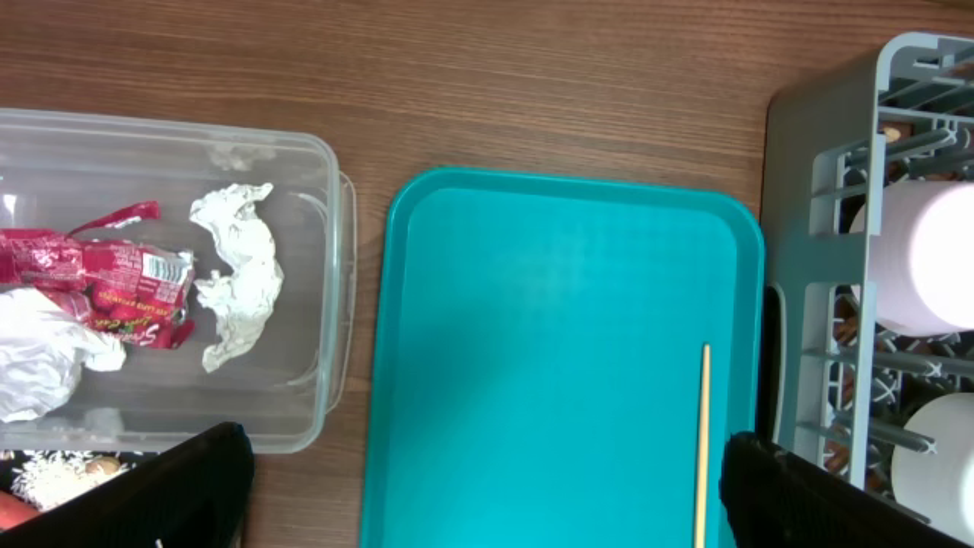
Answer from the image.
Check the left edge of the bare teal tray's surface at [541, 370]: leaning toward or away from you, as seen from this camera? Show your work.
Normal (right, down, forward): x=0.08, y=-0.03, z=-1.00
Result: Toward

